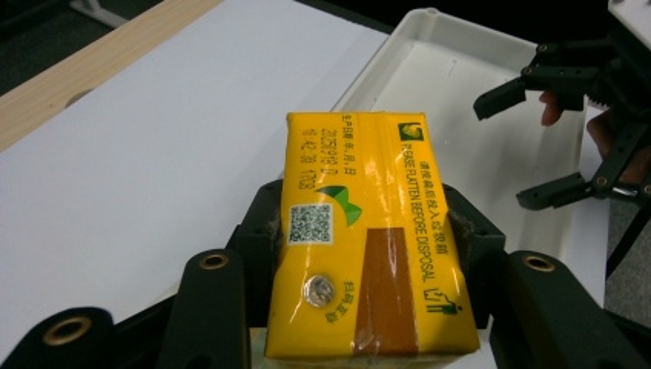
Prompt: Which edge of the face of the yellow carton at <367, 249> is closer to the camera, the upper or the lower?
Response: Lower.

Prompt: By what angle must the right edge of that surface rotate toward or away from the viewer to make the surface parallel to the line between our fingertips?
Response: Turn it 3 degrees toward the viewer.

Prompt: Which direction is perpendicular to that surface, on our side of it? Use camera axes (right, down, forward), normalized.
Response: (0.06, -0.55, -0.84)

